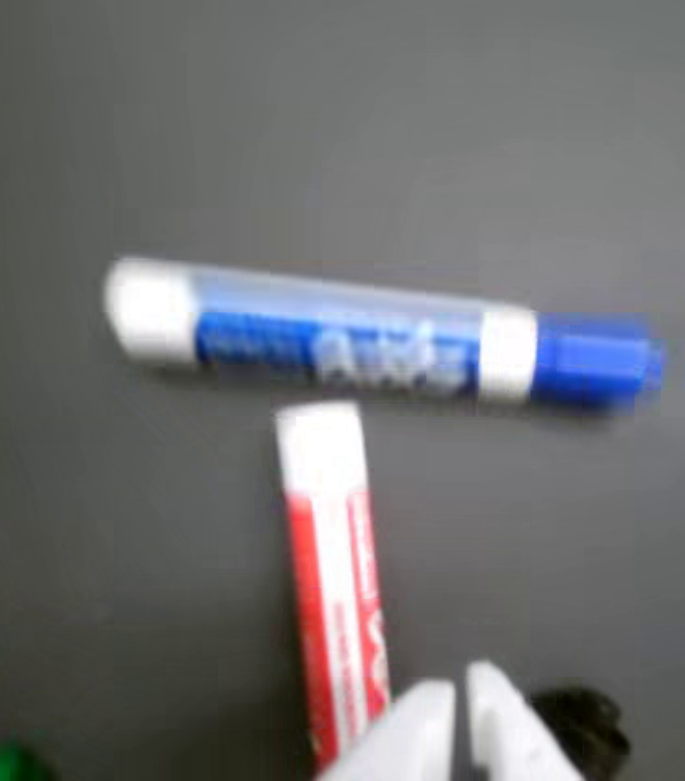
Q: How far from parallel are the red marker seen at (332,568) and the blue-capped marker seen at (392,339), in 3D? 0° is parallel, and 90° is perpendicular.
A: 75 degrees
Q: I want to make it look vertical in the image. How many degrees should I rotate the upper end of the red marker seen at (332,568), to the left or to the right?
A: Turn it right by 7 degrees
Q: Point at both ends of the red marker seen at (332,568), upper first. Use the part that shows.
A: (313,404) and (356,761)
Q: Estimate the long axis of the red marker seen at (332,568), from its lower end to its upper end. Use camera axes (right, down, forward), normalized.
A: (-0.12, -0.99, 0.11)
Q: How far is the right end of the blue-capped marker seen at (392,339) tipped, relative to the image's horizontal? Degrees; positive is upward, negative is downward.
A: -7
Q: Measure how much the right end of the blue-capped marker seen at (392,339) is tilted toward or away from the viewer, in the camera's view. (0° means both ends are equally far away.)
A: Toward by 9 degrees
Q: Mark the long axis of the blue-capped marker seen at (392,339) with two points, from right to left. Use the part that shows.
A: (661,372) and (104,304)
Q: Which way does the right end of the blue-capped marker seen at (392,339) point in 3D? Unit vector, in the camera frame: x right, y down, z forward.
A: (0.97, 0.12, -0.20)
